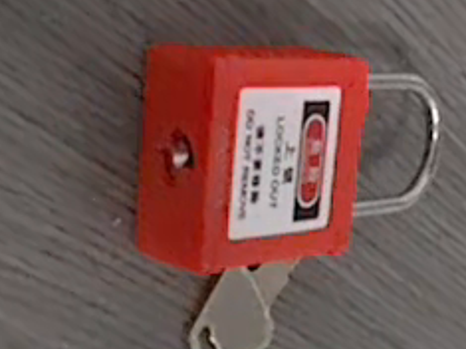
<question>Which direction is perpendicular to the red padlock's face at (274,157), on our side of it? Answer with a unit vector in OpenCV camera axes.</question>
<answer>[0.72, 0.17, -0.68]</answer>
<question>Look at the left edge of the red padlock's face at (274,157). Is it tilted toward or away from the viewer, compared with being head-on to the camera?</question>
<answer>toward</answer>
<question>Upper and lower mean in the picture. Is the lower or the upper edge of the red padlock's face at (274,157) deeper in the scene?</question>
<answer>lower</answer>
